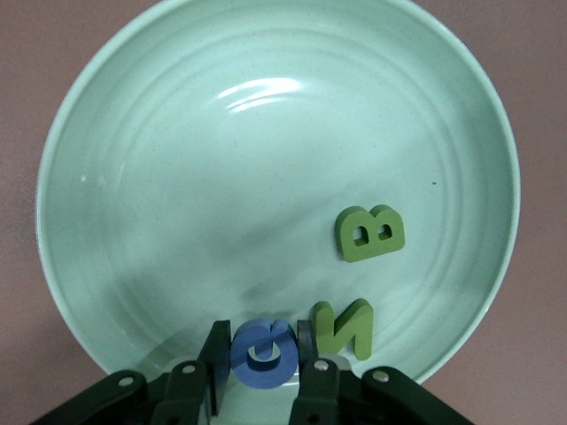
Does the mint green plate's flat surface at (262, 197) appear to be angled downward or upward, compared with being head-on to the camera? Downward.
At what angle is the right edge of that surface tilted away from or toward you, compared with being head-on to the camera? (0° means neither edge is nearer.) 3 degrees away from me.
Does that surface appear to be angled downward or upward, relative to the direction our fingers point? Downward.
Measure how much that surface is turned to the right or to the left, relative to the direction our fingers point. 6 degrees to the right.
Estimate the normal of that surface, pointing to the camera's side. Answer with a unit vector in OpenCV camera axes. x=0.11, y=0.28, z=-0.95
